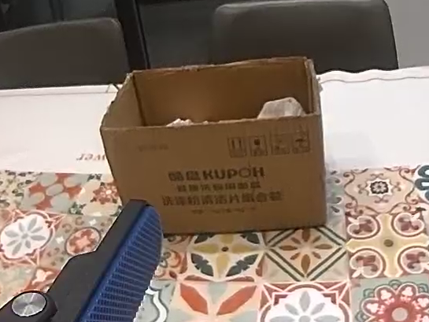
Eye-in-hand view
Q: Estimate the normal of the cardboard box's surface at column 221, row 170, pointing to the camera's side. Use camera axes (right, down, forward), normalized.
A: [-0.11, 0.59, -0.80]
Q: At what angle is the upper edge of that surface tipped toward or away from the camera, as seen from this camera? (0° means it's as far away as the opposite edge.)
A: Toward by 37°
